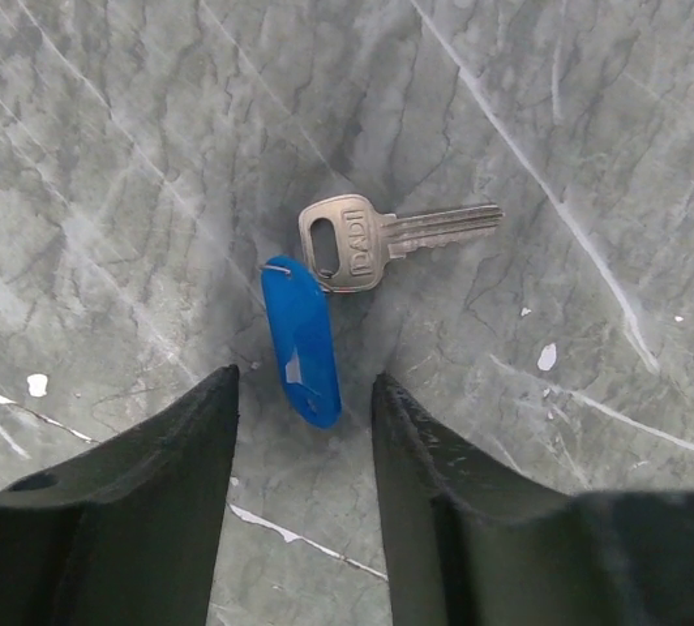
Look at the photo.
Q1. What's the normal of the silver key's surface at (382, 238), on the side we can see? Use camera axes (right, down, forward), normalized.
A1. x=0.12, y=0.09, z=-0.99

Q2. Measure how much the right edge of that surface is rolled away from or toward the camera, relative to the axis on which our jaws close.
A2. away from the camera by 5 degrees

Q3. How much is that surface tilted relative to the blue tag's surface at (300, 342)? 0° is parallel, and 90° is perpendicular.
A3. 56 degrees

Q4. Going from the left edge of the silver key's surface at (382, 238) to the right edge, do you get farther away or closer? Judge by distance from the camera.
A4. farther away

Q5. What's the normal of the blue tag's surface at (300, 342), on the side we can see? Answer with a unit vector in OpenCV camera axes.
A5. x=-0.67, y=0.41, z=-0.61

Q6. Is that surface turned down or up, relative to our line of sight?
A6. down

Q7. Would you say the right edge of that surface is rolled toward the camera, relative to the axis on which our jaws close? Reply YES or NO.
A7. YES

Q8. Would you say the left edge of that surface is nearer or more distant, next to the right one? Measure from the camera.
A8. more distant

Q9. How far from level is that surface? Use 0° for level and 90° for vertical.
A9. 50 degrees

